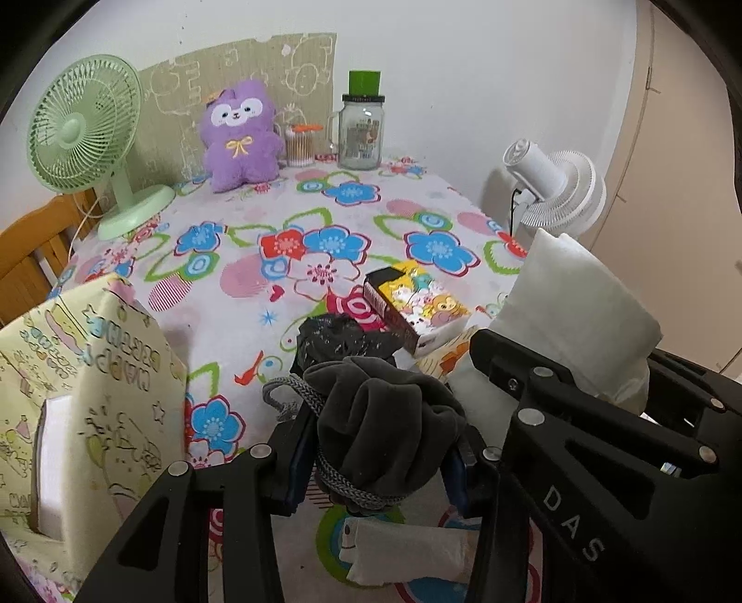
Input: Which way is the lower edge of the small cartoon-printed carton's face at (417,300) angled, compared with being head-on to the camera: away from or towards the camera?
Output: Towards the camera
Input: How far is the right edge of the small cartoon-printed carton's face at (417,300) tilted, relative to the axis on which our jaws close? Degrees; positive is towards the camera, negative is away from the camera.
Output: 2
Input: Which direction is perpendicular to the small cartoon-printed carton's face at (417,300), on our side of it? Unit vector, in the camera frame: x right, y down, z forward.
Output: (-0.02, -0.68, -0.73)
